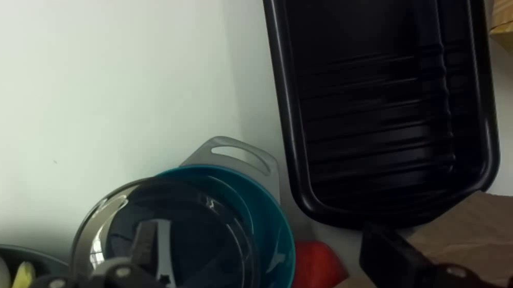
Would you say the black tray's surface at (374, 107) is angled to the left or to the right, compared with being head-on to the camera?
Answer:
to the right
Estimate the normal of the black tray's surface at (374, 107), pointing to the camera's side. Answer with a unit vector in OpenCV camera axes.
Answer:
[0.16, -0.04, -0.99]
